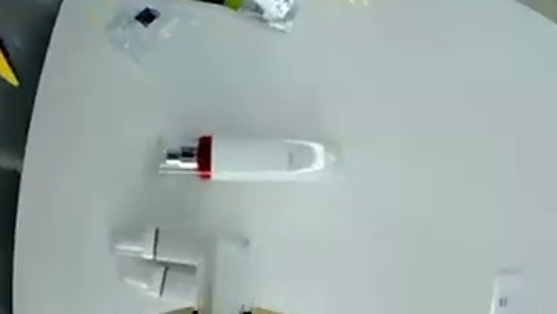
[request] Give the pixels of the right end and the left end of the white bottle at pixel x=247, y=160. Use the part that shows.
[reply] x=334, y=160 and x=160, y=160
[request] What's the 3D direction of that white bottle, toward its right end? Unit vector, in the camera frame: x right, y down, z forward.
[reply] x=0.99, y=0.00, z=0.16
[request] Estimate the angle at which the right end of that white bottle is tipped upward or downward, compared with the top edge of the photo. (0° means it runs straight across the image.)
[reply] 0°
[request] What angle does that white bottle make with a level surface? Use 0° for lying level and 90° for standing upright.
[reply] 3°
